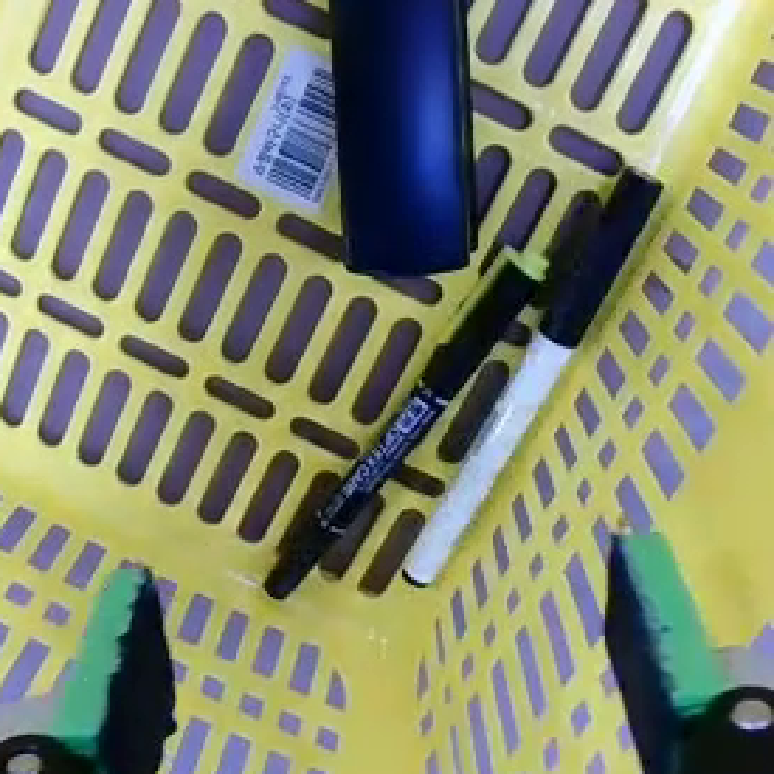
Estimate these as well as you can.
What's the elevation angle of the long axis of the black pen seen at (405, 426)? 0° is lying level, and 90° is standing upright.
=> 2 degrees
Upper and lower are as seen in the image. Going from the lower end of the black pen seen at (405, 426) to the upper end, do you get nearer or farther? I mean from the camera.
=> nearer
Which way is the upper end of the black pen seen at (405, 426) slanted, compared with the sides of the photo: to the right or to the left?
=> right
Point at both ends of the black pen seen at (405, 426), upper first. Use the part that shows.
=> (536, 256) and (270, 594)
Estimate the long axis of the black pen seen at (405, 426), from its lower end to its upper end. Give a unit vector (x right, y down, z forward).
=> (0.58, -0.76, -0.31)
